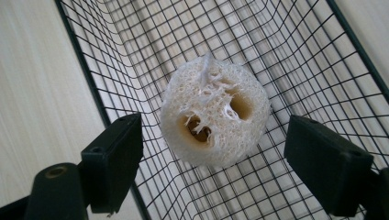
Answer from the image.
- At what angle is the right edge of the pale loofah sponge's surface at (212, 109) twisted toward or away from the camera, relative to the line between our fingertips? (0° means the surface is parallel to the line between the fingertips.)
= toward by 3°
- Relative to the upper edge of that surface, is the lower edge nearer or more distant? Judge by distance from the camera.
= more distant
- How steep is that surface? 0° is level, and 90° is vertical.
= 13°
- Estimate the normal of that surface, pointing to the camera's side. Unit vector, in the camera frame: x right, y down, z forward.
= x=-0.05, y=0.15, z=-0.99
